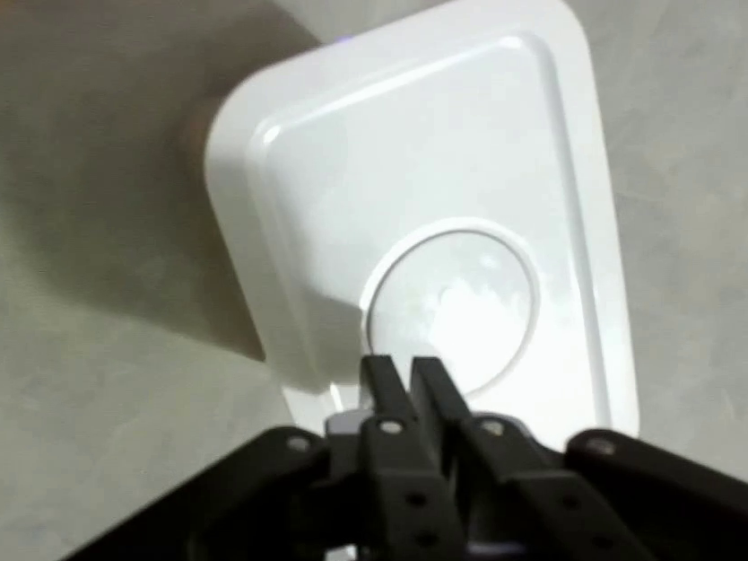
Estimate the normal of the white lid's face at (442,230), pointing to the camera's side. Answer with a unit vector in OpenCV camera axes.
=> x=0.30, y=0.27, z=-0.91
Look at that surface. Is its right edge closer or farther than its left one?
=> Farther
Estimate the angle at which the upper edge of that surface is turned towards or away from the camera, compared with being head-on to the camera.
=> Towards the camera by 13°
